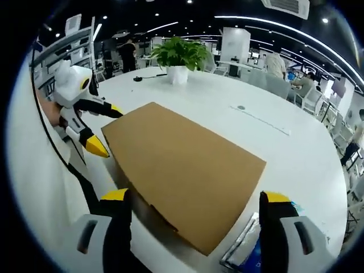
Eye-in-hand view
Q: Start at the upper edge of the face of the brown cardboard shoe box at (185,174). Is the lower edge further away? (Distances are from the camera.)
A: nope
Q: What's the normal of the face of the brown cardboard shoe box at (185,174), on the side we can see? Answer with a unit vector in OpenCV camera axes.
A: [-0.01, -0.76, -0.65]
